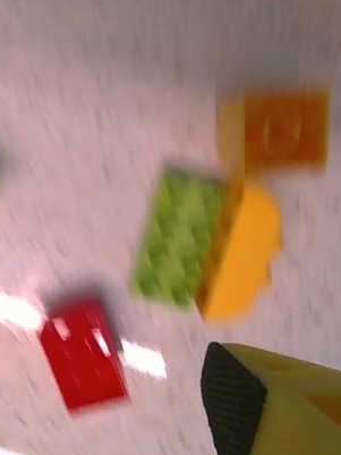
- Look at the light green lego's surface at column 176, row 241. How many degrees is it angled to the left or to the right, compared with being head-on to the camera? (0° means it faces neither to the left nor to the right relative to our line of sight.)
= Right by 2°.
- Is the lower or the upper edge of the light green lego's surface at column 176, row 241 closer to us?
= Upper.
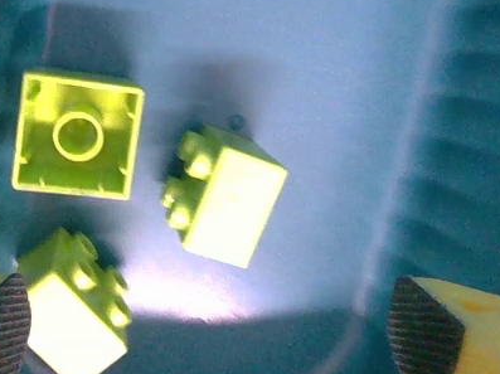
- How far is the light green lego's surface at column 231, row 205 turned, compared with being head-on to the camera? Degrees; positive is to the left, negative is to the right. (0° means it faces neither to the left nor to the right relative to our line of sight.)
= -13
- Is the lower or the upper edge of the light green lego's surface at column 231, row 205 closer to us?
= Upper.
